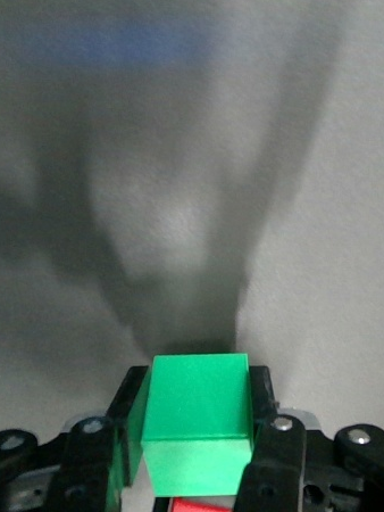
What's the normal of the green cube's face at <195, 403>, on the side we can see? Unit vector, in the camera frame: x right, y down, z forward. [-0.03, -0.79, -0.61]
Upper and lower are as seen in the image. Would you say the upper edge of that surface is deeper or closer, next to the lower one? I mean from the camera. Deeper
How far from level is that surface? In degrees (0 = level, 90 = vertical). 88°
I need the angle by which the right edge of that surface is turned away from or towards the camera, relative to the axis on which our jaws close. 2° away
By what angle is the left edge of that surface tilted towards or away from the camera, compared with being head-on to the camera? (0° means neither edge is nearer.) 2° away
